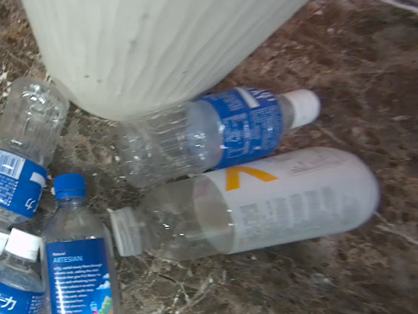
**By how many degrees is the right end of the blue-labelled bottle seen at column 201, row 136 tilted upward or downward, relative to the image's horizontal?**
15 degrees up

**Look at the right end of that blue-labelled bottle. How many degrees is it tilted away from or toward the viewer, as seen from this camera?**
25 degrees away

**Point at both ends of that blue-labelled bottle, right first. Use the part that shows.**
column 320, row 106 and column 118, row 158

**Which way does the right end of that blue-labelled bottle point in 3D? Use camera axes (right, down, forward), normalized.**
[0.89, -0.22, 0.40]

